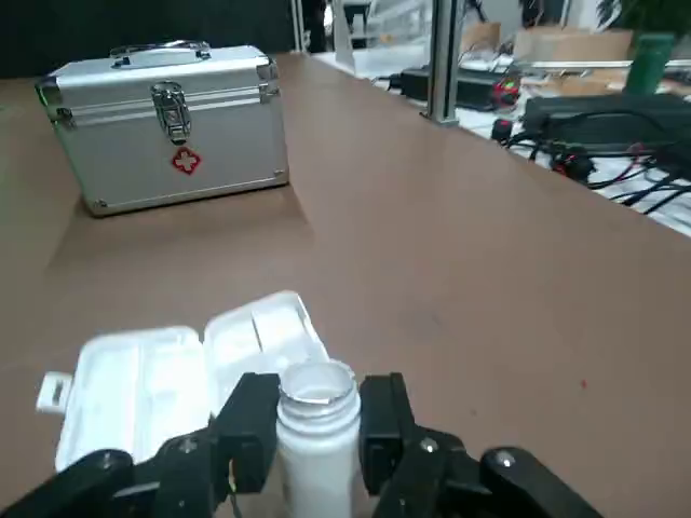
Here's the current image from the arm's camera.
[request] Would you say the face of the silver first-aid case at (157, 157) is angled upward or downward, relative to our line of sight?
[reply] downward
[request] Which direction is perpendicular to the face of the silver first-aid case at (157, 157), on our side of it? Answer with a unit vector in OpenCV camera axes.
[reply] x=0.31, y=0.51, z=-0.80
